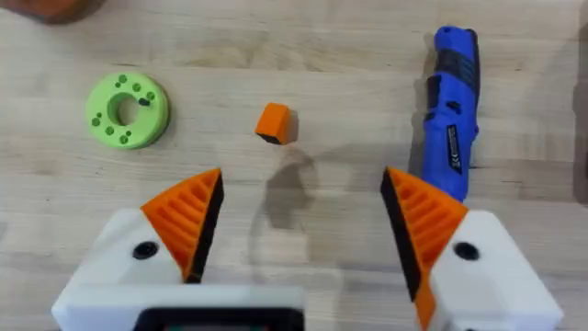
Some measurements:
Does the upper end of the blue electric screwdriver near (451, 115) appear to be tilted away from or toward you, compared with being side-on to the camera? away
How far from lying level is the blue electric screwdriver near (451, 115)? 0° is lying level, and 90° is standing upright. 4°
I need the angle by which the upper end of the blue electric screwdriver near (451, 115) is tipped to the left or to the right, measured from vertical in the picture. 6° right
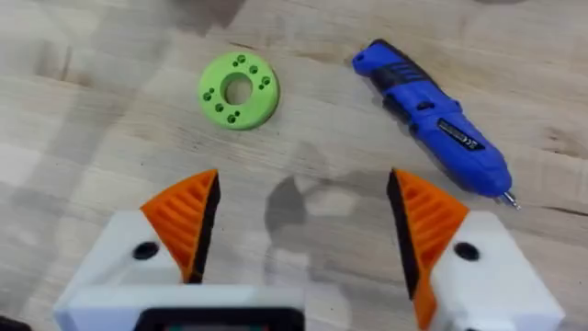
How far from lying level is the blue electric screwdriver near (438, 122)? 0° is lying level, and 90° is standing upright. 7°
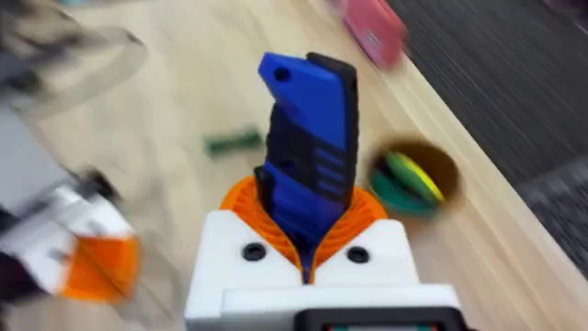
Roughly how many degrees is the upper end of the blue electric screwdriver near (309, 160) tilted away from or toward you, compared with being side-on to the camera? 25° toward
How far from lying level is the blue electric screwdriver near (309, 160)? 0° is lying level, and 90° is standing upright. 54°
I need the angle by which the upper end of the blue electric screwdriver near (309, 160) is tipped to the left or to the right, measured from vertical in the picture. 4° right
